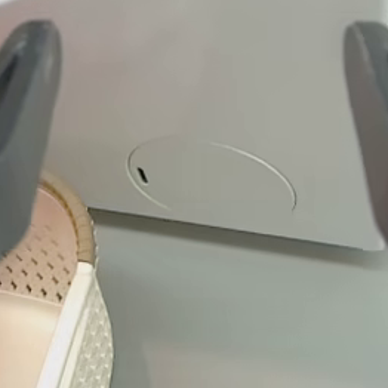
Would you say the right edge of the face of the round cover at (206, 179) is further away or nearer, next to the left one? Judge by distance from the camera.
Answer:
Nearer
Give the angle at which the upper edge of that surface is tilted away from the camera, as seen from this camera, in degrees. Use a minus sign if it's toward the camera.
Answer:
-59
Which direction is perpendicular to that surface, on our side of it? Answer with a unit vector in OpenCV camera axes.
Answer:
x=-0.21, y=0.85, z=-0.49
